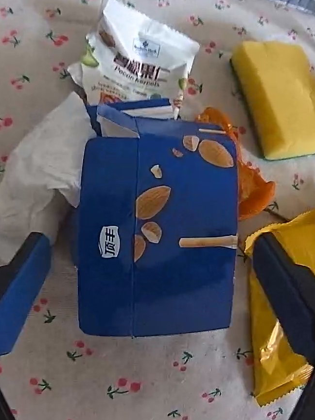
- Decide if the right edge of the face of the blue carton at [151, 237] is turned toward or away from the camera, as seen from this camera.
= away
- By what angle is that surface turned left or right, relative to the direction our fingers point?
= right by 11 degrees
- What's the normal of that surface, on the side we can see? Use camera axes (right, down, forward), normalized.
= (0.19, 0.00, -0.98)
